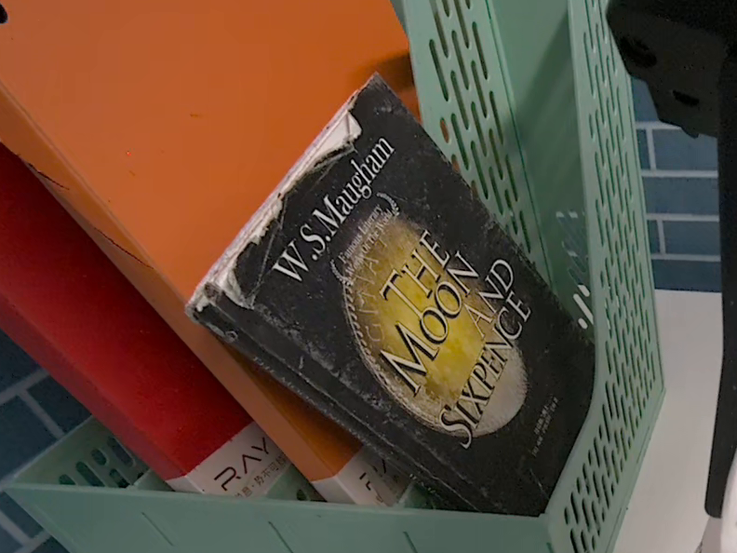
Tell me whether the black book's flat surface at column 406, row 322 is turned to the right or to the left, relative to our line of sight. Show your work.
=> Normal (right, down, forward): (0.46, -0.34, -0.82)
Result: Right.
